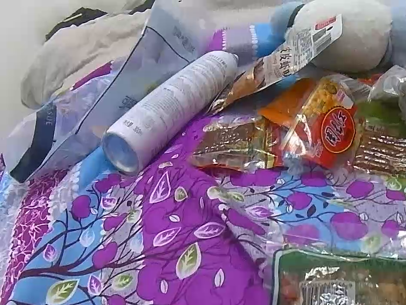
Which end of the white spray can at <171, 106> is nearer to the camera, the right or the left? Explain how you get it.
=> Ends: right <236, 55>; left <112, 165>
Axis, left to right (right, down, forward): x=0.52, y=-0.60, z=0.60
Result: Left
